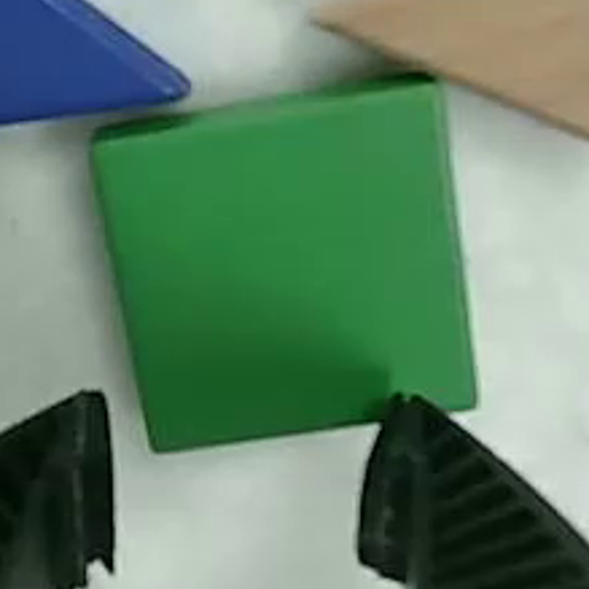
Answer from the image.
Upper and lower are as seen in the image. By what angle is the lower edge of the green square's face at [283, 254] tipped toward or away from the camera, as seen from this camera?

20 degrees away

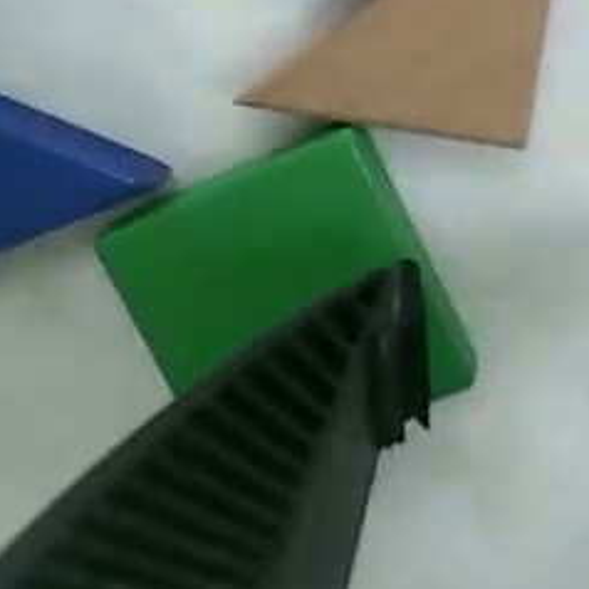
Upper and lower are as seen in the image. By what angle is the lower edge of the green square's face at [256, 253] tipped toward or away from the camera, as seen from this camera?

19 degrees away

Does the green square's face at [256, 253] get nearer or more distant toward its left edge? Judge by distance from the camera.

more distant

